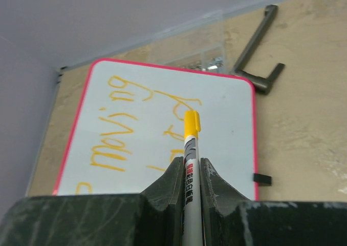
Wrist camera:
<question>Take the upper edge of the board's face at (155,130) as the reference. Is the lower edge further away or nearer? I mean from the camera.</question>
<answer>nearer</answer>
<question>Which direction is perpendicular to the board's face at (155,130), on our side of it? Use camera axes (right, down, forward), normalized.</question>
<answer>[0.05, -0.38, -0.92]</answer>
